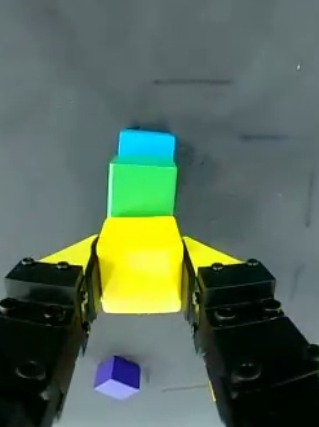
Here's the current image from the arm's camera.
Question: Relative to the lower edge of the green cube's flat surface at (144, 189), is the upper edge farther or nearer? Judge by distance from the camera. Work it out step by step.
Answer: Normal (right, down, forward): [0.04, 0.35, -0.94]
Result: nearer

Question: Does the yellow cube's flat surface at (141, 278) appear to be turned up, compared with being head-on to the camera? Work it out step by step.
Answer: Normal (right, down, forward): [0.09, 0.32, -0.94]
Result: nope

